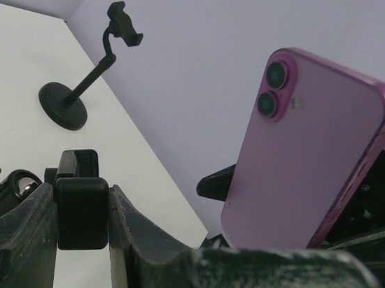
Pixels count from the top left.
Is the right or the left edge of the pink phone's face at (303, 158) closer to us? Right.
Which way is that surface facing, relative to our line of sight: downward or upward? Down.
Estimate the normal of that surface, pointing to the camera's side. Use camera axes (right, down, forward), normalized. x=-0.86, y=0.13, z=-0.50
